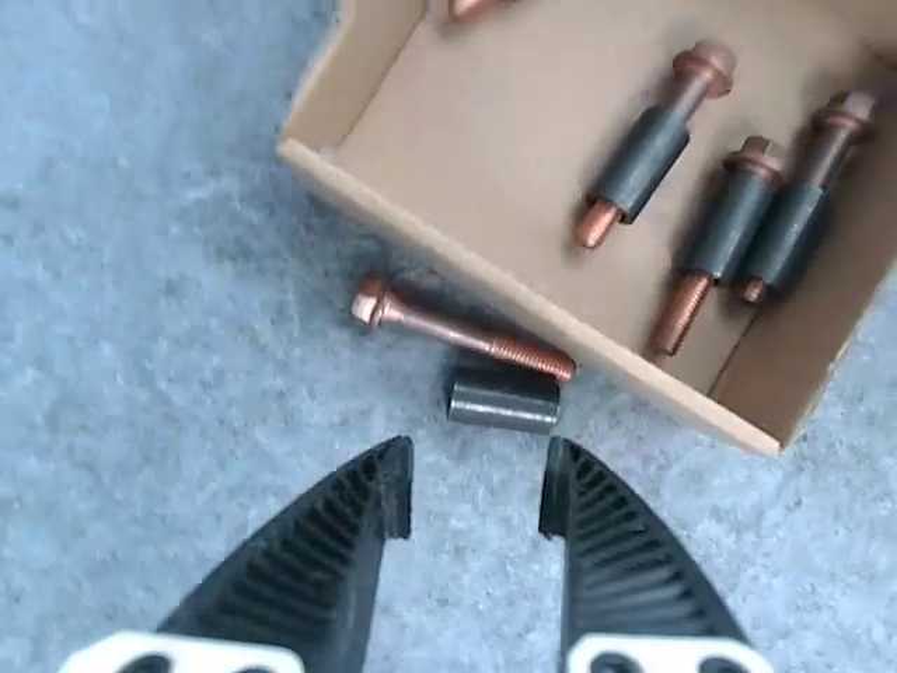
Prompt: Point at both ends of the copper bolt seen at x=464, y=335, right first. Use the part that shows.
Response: x=574, y=372 and x=354, y=297

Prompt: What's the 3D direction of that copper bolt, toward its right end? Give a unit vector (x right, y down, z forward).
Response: (0.93, 0.32, 0.17)

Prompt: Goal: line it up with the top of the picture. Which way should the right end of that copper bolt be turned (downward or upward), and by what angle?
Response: Turn it 19 degrees up.

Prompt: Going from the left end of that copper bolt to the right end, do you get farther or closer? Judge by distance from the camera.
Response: Farther.

